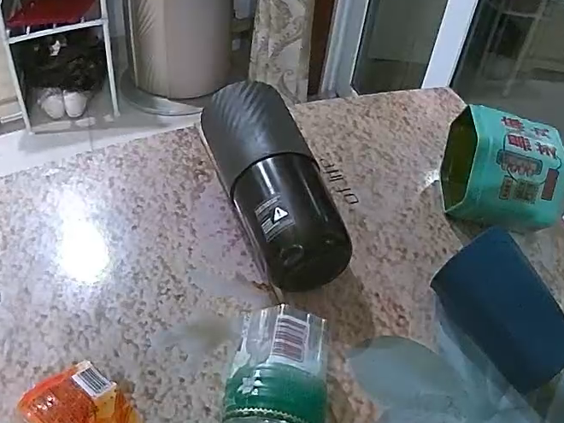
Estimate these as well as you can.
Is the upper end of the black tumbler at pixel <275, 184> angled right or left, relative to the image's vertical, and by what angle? left by 23°
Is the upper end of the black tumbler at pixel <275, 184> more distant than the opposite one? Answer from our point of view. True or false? true
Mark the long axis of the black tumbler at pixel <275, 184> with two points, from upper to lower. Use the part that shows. <230, 84> and <318, 286>
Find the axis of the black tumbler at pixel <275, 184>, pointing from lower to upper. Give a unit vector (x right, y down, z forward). [-0.33, -0.80, 0.51]
